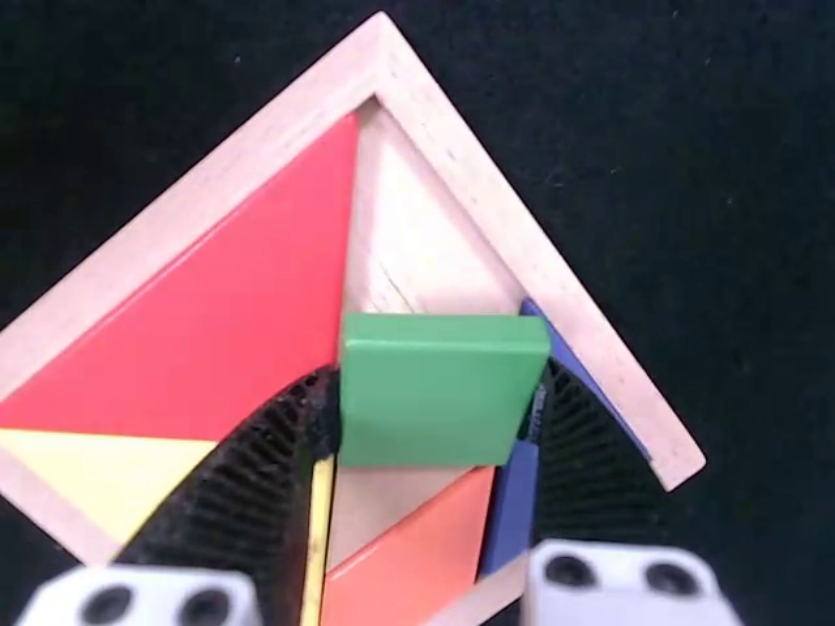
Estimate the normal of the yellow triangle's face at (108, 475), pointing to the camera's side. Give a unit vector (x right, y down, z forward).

x=0.12, y=0.30, z=-0.95

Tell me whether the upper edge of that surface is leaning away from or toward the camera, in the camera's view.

toward

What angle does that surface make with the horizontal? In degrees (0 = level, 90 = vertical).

3 degrees

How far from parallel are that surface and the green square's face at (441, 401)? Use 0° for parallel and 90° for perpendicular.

17 degrees

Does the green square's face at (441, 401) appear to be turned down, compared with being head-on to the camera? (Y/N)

Y

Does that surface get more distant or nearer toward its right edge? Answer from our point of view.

more distant

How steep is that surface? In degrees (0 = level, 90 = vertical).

20 degrees

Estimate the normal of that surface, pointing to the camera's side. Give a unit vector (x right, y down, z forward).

x=0.08, y=0.57, z=-0.82

